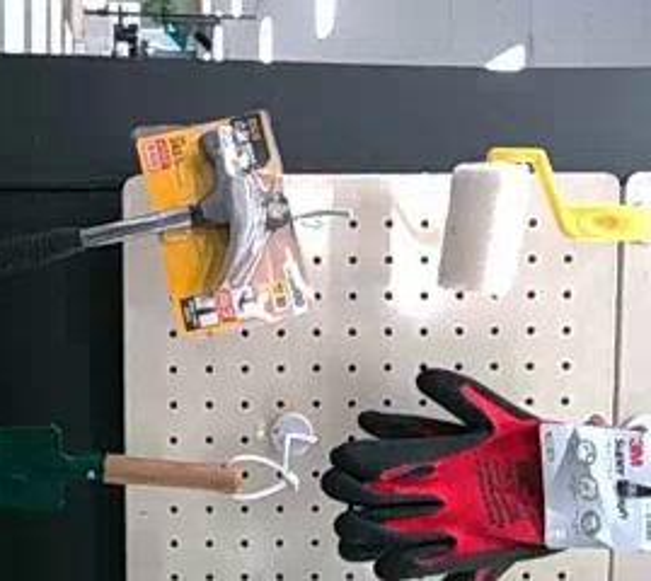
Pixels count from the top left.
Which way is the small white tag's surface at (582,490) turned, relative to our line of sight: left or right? Right
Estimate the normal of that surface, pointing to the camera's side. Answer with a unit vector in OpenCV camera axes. [0.49, -0.06, -0.87]
